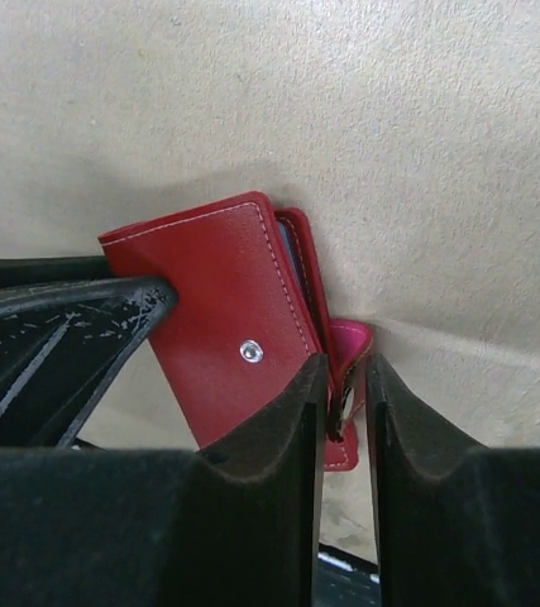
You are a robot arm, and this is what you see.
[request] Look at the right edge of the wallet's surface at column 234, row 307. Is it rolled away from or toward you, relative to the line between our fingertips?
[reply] Toward me.
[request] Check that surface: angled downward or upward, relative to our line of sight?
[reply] Downward.
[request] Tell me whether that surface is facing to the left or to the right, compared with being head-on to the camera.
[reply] To the left.
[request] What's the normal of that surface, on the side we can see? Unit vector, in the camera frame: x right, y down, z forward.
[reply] x=-0.45, y=0.43, z=-0.79
